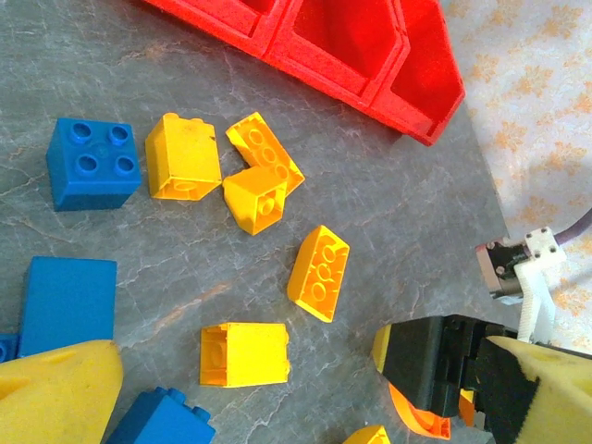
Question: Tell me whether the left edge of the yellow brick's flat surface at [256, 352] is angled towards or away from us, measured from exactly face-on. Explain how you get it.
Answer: Normal (right, down, forward): x=0.63, y=-0.28, z=-0.73
Result: towards us

